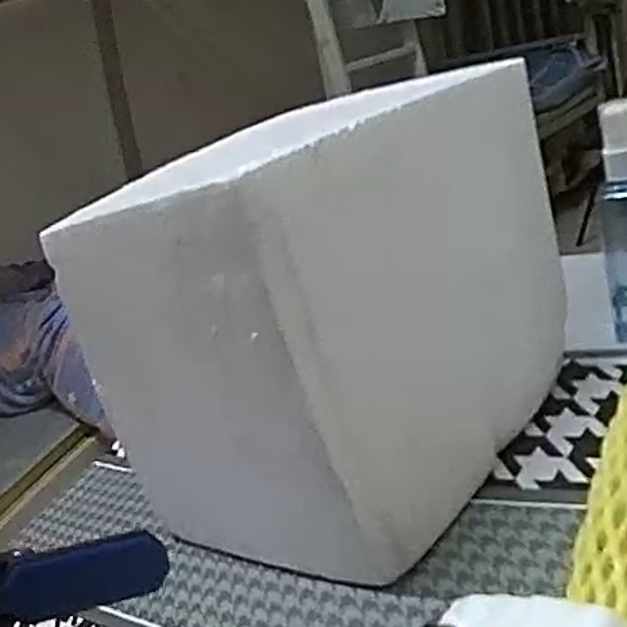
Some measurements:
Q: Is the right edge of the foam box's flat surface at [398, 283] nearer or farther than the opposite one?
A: farther
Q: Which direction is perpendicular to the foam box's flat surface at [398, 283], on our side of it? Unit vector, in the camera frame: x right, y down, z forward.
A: x=0.68, y=-0.01, z=-0.74
